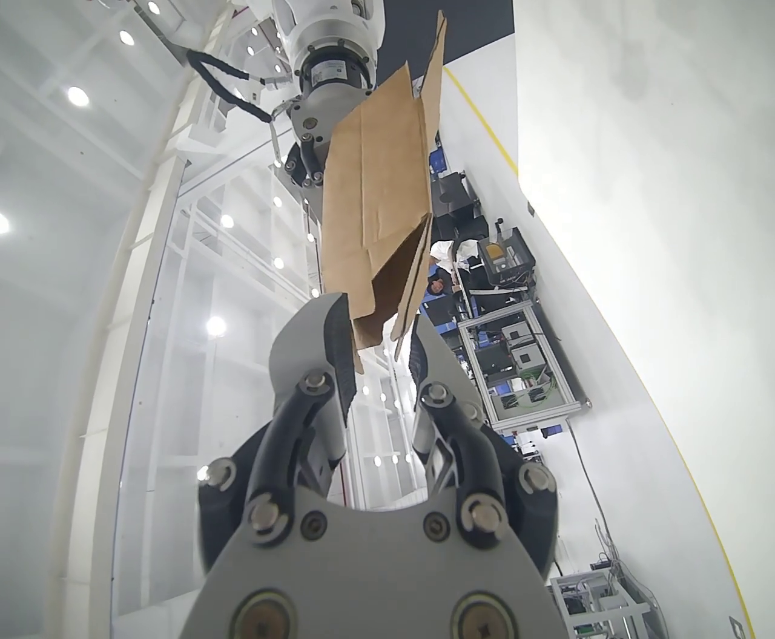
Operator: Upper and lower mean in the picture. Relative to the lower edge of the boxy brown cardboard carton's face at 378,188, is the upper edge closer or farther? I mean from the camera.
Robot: Farther
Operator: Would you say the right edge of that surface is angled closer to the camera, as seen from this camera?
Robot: Yes
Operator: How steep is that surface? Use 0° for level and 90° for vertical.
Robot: 80 deg
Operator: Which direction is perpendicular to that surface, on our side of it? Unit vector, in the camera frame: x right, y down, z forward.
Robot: x=-0.47, y=-0.17, z=-0.87
